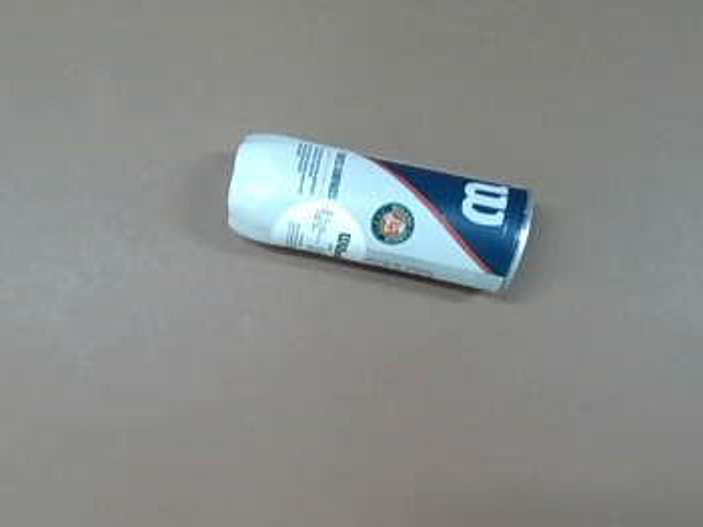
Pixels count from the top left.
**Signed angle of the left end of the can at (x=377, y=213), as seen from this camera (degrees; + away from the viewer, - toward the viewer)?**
-2

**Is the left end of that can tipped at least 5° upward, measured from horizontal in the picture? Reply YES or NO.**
YES

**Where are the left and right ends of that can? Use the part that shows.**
(x=232, y=174) and (x=522, y=254)

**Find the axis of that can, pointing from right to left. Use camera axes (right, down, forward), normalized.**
(-0.96, -0.26, -0.01)

